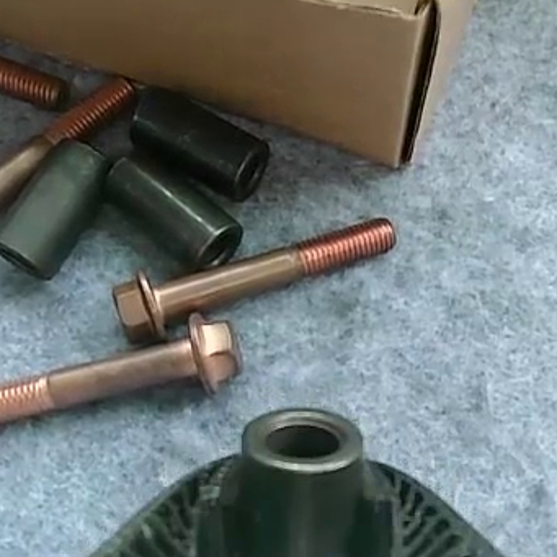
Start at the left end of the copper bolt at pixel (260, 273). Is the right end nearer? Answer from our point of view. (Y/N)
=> N
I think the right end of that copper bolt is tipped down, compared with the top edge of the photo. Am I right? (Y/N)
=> N
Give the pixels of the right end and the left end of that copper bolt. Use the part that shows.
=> (394, 230) and (119, 319)
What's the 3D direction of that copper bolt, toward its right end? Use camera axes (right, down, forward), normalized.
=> (0.93, -0.31, 0.21)
